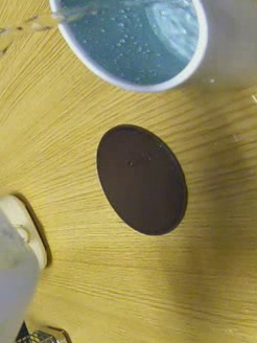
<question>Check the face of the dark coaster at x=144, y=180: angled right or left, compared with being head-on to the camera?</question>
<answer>left</answer>
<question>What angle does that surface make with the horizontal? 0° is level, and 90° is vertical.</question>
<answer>1 degree</answer>
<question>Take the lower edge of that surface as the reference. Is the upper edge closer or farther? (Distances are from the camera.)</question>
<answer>closer</answer>
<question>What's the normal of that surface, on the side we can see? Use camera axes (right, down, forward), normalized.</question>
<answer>[-0.64, 0.26, -0.72]</answer>
